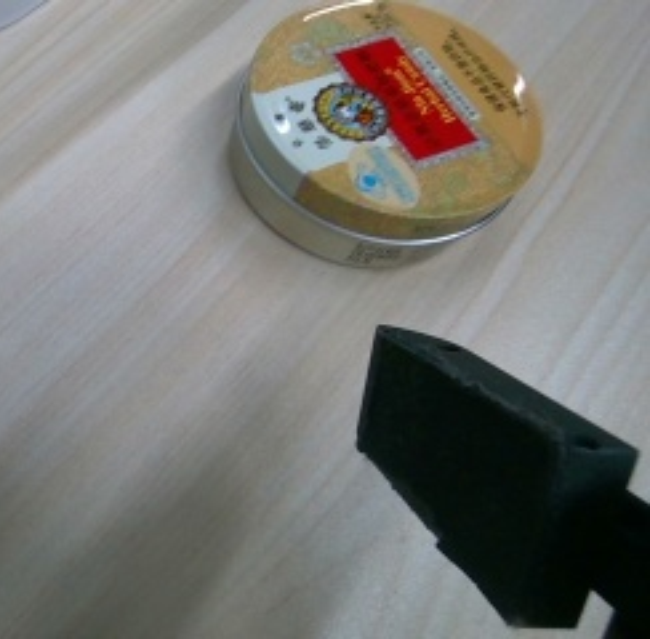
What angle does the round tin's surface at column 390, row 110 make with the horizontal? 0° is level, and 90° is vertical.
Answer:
1°.
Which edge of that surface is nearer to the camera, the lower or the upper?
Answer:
The lower edge.
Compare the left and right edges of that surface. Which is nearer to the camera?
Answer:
The left edge.
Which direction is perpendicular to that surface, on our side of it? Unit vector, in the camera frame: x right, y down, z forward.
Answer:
x=0.37, y=-0.39, z=-0.84
